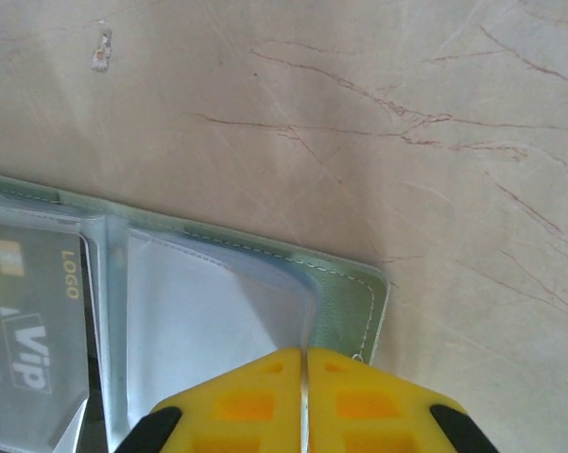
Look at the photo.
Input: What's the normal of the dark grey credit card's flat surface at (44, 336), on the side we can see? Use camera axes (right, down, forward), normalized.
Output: x=-0.23, y=0.23, z=-0.95
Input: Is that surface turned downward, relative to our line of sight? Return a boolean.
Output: True
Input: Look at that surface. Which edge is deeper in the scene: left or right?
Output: The left edge
